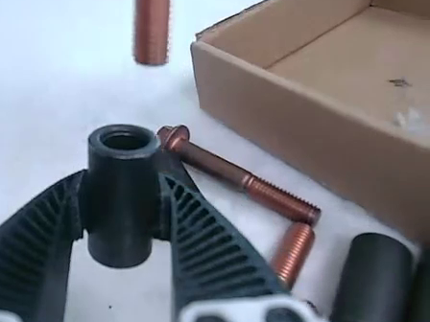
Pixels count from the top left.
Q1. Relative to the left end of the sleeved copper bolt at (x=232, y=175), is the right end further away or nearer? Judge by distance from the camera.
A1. Nearer.

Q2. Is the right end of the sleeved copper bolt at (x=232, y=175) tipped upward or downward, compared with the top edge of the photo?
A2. Down.

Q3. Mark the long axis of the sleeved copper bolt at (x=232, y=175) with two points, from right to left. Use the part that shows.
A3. (x=316, y=222) and (x=157, y=133)

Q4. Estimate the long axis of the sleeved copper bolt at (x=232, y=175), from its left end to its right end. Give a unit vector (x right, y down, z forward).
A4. x=0.83, y=0.46, z=-0.33

